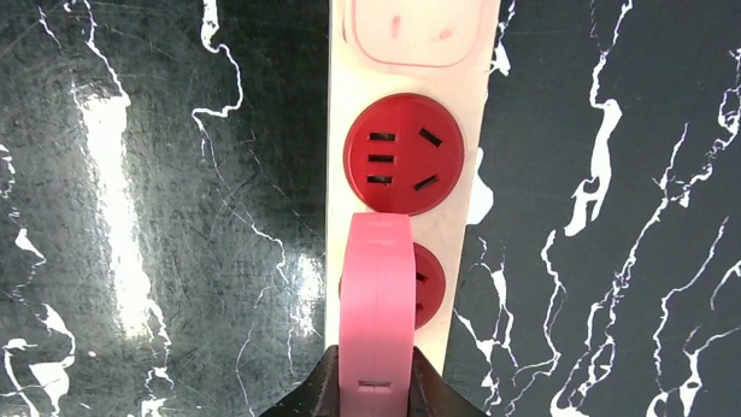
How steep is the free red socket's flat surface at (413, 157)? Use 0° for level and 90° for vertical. 3 degrees.
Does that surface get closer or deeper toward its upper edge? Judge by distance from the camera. Closer.
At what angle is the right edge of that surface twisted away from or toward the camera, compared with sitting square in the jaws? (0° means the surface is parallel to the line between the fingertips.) 5 degrees away.
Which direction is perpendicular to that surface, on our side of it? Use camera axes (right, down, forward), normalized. (0.07, 0.35, -0.93)
